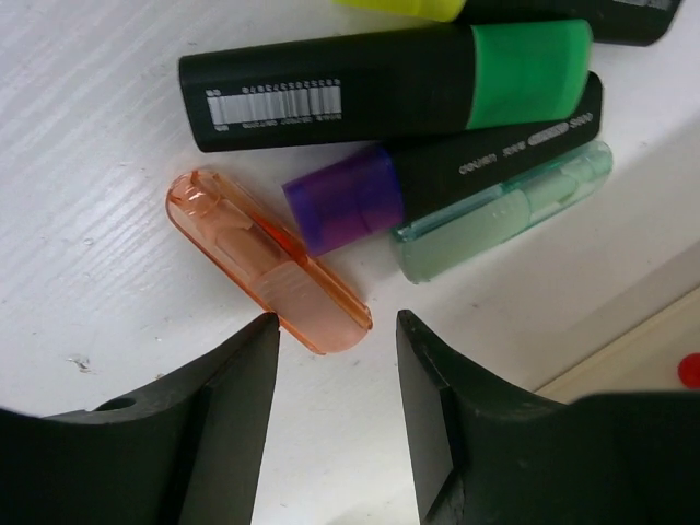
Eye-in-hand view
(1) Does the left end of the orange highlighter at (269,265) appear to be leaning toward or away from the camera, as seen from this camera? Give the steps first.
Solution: Ends: left (176,180); right (356,345)
Axis, right to left (right, down, forward): [-0.57, -0.62, -0.54]
Result: toward the camera
